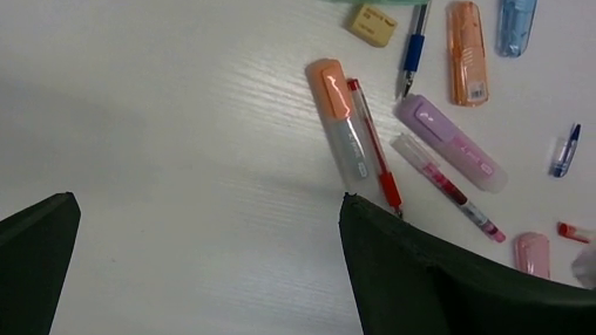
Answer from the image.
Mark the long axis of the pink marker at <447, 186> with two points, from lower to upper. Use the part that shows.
<501, 242> and <398, 136>
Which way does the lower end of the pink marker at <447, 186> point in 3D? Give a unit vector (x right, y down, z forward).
[0.69, 0.65, 0.33]
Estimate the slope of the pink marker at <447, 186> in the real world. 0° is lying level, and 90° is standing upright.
3°
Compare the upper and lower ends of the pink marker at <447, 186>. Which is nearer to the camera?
The upper end
